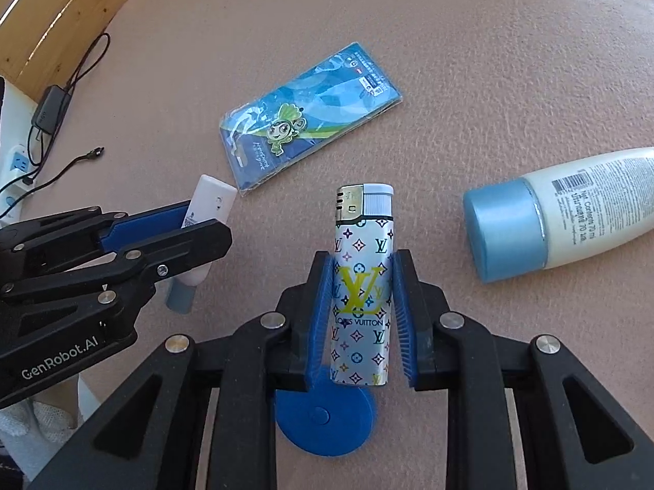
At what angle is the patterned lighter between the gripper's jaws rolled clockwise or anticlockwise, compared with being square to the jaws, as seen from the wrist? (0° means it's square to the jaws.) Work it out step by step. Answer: Ends: upper (366, 183); lower (357, 385)
Axis, lower to upper (right, down, forward): x=0.06, y=-0.99, z=0.08
Fingers: x=0.10, y=-0.45, z=0.89
Result: Clockwise by 3°
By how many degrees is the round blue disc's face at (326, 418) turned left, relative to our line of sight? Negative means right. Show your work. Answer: Normal (right, down, forward): x=-0.26, y=-0.16, z=-0.95
Result: 17
